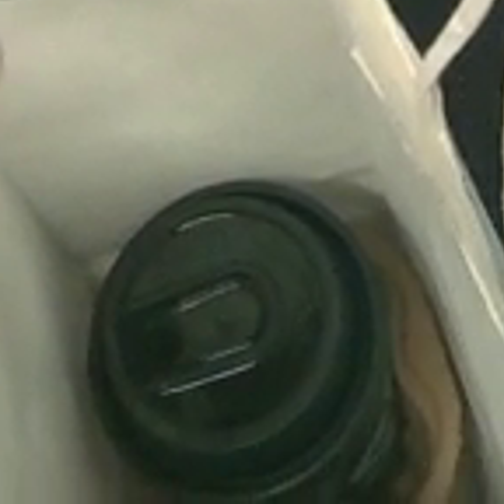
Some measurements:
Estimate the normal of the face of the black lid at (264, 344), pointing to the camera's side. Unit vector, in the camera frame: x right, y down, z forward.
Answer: x=-0.25, y=-0.27, z=-0.93
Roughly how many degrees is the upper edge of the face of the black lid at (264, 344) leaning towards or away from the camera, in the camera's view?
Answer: Away by 13°
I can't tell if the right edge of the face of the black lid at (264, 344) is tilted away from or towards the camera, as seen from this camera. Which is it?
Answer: Towards
